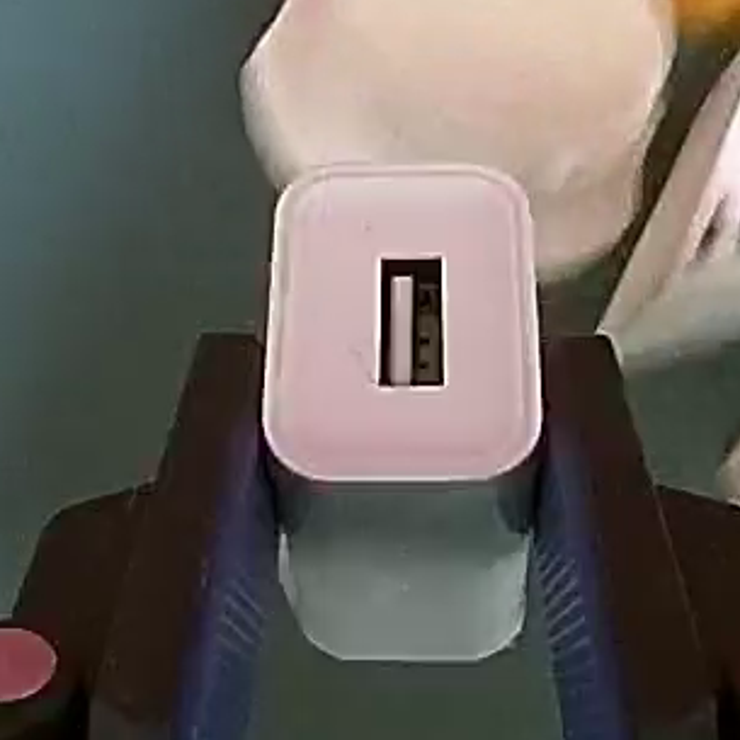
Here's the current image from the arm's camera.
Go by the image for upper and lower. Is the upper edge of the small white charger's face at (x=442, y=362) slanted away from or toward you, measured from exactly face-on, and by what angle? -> 31 degrees away.
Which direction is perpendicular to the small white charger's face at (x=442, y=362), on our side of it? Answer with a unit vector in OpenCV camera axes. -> [-0.03, -0.51, -0.86]
